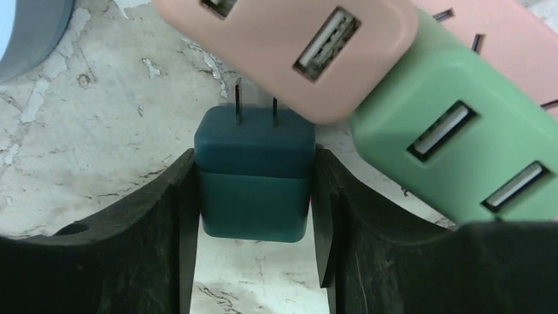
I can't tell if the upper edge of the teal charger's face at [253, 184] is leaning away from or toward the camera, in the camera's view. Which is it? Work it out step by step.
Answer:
Normal (right, down, forward): (-0.04, 0.54, -0.84)
Result: toward
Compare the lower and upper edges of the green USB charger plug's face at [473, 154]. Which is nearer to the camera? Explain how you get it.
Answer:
Normal (right, down, forward): (-0.12, 0.49, -0.87)
Result: upper
